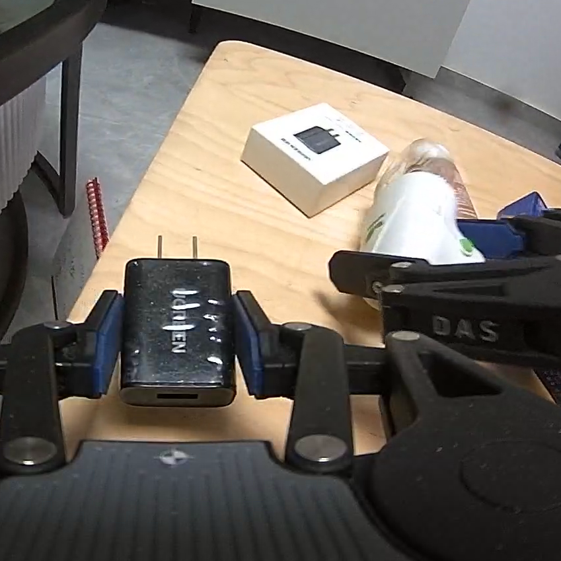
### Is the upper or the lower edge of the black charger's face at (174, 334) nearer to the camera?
Lower

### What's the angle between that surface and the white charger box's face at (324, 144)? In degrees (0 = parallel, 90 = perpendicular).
15 degrees

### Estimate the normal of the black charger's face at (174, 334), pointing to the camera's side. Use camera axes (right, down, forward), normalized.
x=0.14, y=-0.46, z=-0.87

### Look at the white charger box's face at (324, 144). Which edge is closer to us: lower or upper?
Lower

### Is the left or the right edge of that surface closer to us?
Left

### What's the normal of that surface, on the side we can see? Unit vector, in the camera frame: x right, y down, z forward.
x=0.32, y=-0.61, z=-0.73

